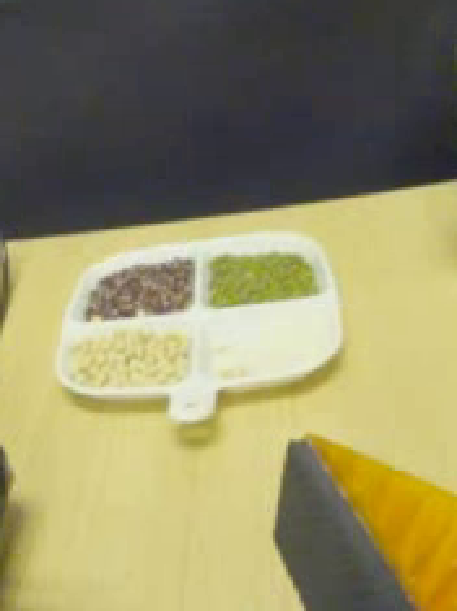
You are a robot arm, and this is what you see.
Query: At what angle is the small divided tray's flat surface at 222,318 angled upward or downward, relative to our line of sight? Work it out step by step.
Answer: Normal (right, down, forward): (-0.13, -0.82, -0.56)
Result: 54° up
